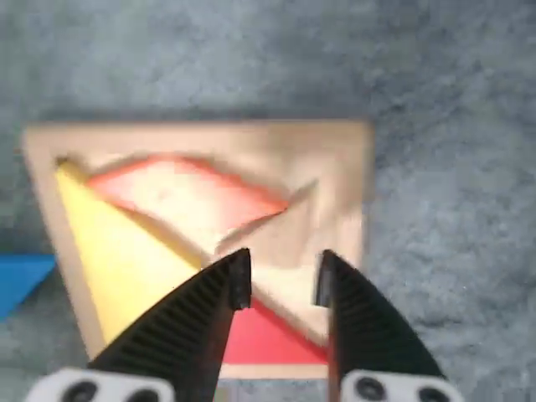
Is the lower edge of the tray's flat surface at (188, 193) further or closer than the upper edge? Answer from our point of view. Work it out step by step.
Normal (right, down, forward): x=0.02, y=0.40, z=-0.92
Result: Further

